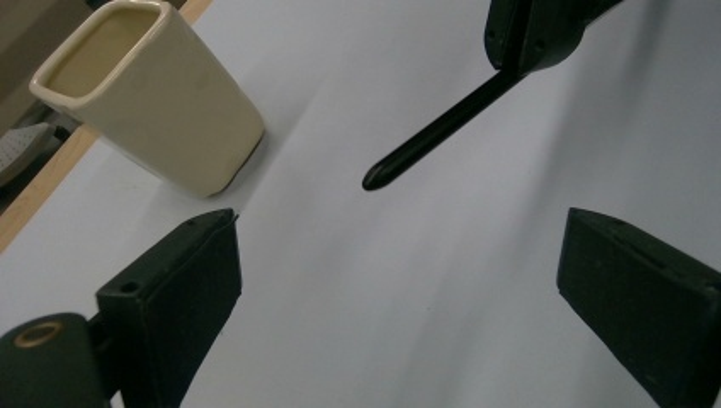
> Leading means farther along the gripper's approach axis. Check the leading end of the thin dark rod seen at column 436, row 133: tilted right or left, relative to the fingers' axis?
right
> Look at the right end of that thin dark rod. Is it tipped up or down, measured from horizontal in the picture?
up
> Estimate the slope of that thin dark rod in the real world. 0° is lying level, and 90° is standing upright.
12°
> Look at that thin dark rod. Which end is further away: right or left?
right
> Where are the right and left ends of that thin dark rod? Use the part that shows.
column 516, row 71 and column 364, row 188
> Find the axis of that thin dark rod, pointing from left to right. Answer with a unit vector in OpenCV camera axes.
(0.75, -0.59, 0.29)
